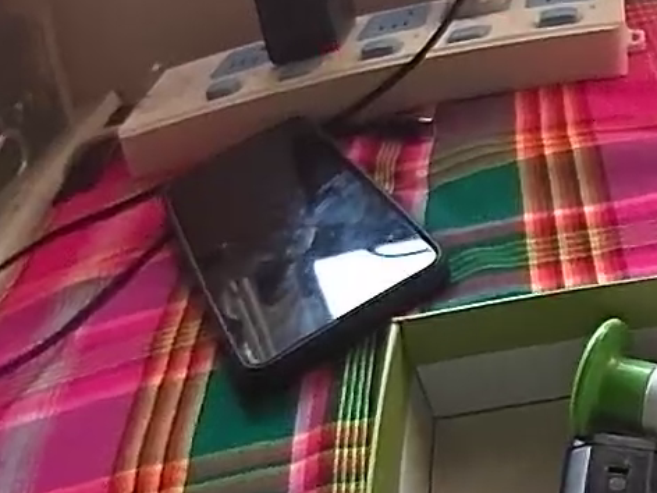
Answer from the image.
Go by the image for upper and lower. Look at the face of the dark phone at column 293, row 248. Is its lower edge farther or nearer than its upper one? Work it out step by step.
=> Normal (right, down, forward): [-0.32, -0.79, -0.53]
Result: nearer
